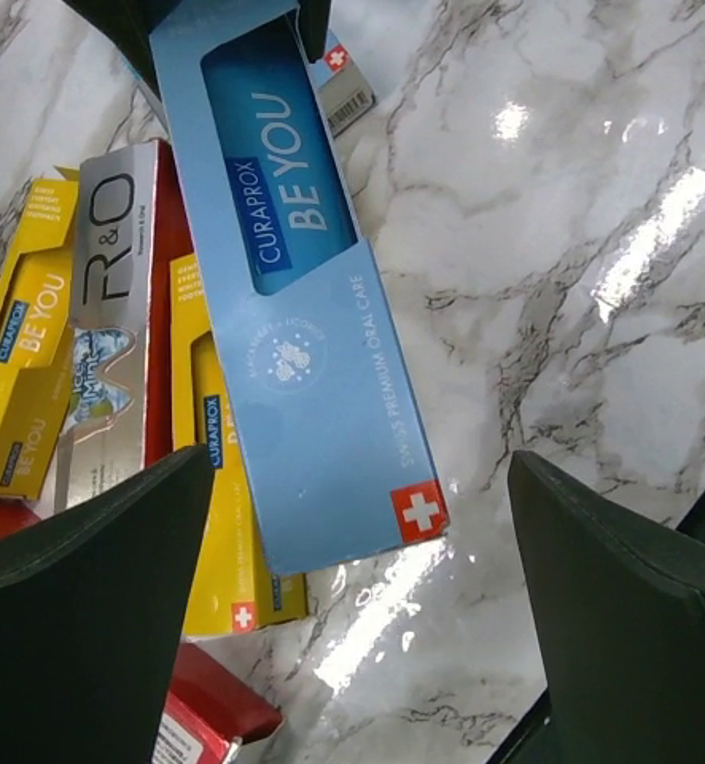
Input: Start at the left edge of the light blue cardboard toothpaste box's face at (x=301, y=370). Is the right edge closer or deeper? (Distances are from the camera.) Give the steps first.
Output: Normal (right, down, forward): [-0.14, -0.21, -0.97]
Result: Closer
